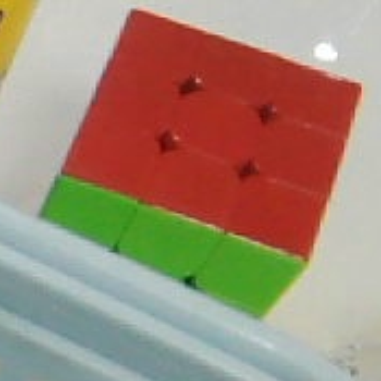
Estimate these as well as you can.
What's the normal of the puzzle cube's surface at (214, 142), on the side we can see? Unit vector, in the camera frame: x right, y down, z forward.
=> (0.34, -0.60, -0.72)
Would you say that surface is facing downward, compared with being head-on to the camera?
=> No.
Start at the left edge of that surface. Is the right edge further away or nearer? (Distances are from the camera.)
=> Further away.
